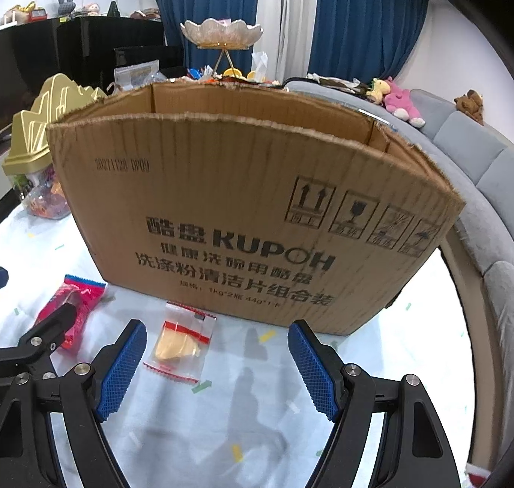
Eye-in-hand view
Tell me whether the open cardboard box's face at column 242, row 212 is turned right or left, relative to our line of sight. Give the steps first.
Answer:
Normal (right, down, forward): x=-0.13, y=0.70, z=-0.70
Result: left
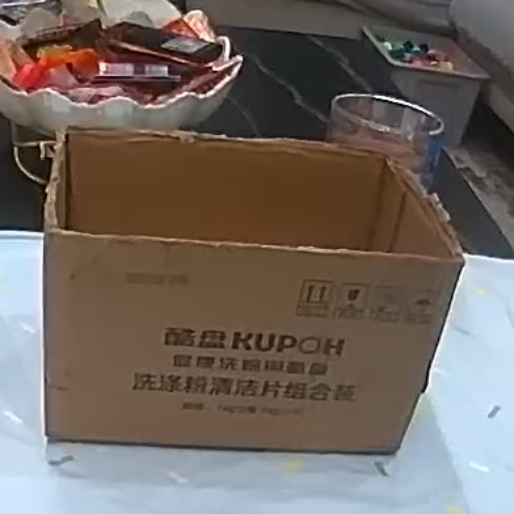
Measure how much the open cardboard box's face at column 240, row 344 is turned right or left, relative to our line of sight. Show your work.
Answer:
Normal (right, down, forward): x=0.12, y=0.54, z=-0.84
Result: right by 7°
